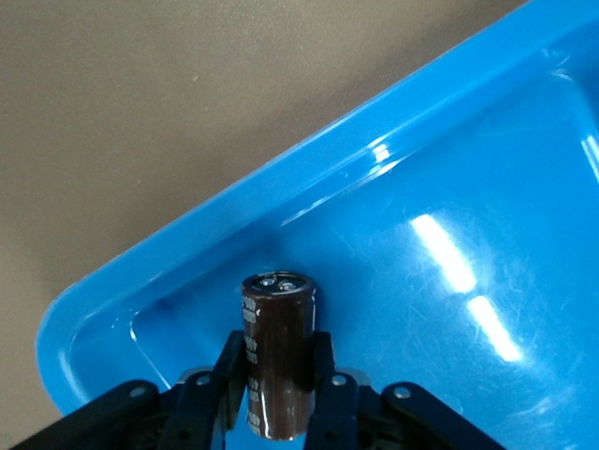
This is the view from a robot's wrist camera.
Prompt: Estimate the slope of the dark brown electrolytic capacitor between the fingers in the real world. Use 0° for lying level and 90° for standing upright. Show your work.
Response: Ends: lower x=282, y=440; upper x=278, y=272
Axis, upper to lower (right, down, forward): x=0.01, y=0.99, z=0.16
Up: x=-0.07, y=0.17, z=-0.98
Result: 1°

